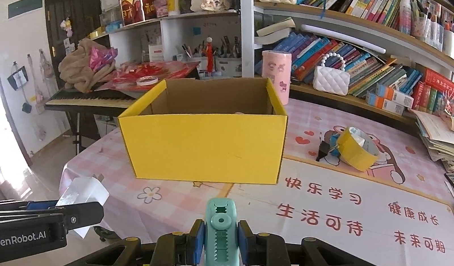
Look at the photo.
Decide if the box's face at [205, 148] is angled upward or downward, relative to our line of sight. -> Downward
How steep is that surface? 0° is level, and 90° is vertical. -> 89°
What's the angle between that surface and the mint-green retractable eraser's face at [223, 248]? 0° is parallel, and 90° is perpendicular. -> 65°
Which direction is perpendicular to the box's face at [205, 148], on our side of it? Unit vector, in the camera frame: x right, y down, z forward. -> x=-0.06, y=0.49, z=-0.87
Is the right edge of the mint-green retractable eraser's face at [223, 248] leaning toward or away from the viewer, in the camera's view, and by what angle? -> Toward the viewer by 2°
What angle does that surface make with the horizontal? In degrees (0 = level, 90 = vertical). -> 26°
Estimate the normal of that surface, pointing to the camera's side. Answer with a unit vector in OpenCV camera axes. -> x=-0.02, y=-0.58, z=-0.81
